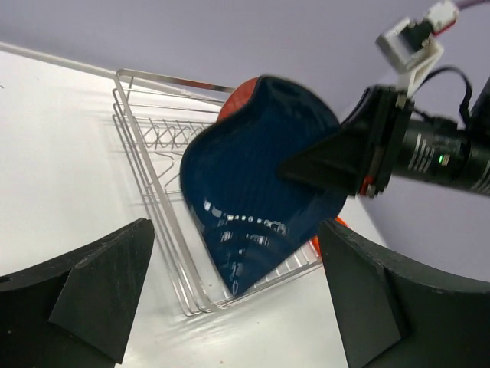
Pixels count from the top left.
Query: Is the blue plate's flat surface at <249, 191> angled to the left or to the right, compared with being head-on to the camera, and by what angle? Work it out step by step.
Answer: Normal (right, down, forward): (-0.06, 0.05, -1.00)
Result: to the left by 2°
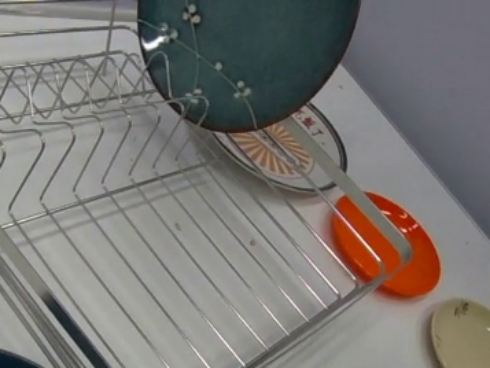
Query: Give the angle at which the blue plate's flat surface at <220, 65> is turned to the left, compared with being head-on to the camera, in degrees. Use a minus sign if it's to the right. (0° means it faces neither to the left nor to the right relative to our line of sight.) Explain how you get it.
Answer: Normal (right, down, forward): (-0.42, 0.11, -0.90)
Result: 27
